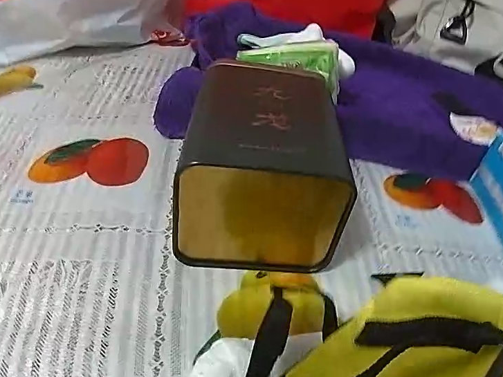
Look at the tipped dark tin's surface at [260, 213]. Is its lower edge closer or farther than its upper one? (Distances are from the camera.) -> farther
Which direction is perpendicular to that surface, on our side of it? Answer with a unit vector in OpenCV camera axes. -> [0.00, 0.62, -0.79]
